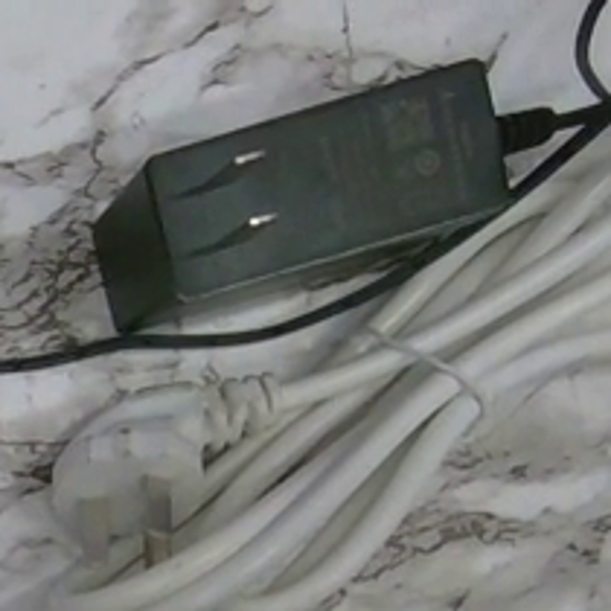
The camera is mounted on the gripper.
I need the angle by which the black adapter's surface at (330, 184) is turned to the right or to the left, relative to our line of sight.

to the right by 29°

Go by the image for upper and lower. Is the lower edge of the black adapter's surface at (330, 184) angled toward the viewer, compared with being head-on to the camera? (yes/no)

yes

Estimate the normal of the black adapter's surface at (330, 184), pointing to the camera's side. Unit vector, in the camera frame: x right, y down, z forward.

(0.46, -0.19, -0.87)

